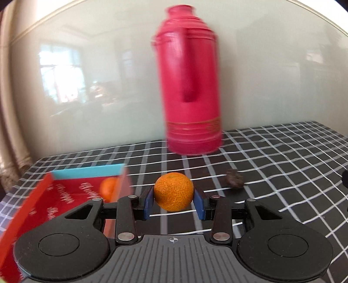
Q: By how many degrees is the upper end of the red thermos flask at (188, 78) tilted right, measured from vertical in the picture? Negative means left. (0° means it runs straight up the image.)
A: -5
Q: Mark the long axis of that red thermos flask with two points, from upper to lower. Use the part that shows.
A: (180, 5) and (193, 154)
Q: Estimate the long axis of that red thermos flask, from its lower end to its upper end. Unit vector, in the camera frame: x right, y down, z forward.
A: [-0.10, -0.88, -0.46]
